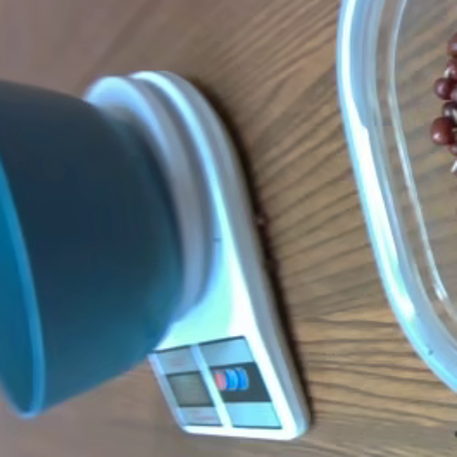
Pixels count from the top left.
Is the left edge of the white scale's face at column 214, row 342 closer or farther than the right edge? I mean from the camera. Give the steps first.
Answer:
Normal (right, down, forward): [-0.86, 0.25, -0.45]
Result: Farther.
